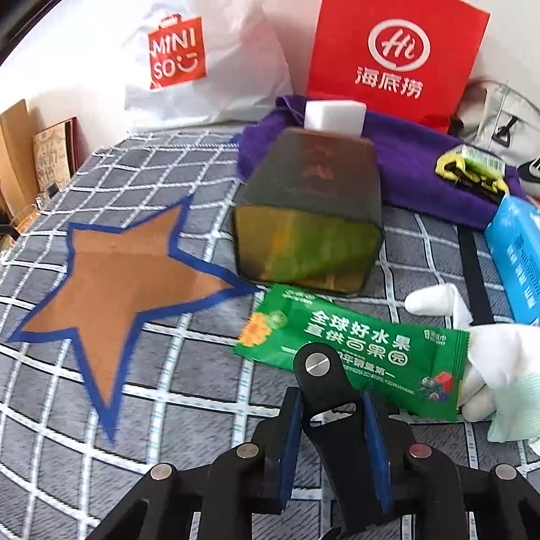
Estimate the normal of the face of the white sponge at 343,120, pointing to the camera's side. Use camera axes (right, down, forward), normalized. x=0.57, y=0.51, z=-0.65
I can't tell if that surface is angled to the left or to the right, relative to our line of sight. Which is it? right
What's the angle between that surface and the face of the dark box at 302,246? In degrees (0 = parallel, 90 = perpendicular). 48°
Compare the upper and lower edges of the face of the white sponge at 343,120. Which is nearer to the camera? upper
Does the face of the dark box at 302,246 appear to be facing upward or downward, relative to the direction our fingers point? down
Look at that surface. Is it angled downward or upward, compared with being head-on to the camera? down
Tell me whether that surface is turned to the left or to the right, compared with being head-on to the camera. left
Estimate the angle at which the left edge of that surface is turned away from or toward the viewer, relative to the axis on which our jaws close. 5° away
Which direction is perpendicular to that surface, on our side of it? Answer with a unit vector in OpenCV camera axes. x=-0.22, y=0.72, z=-0.66
